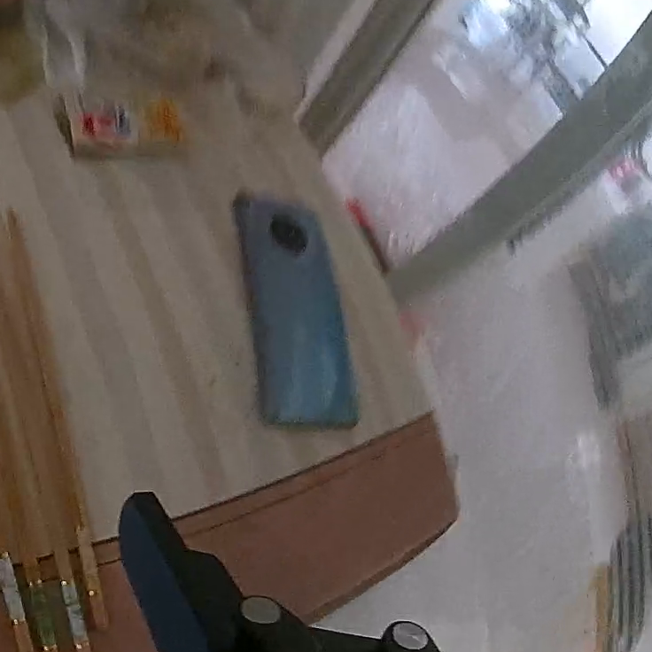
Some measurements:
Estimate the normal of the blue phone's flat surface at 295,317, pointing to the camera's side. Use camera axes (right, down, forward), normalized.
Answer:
[0.59, -0.38, -0.71]
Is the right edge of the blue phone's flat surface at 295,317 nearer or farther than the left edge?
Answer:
farther
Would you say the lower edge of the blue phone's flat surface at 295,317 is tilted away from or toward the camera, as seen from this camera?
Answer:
toward
